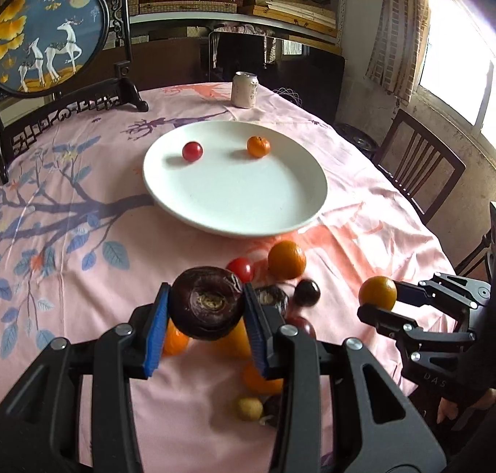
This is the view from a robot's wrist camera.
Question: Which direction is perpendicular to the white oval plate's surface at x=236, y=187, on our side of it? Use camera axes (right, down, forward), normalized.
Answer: x=0.18, y=-0.58, z=-0.79

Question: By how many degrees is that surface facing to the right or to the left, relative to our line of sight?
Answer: to the right by 11 degrees

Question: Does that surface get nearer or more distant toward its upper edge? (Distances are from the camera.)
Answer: more distant

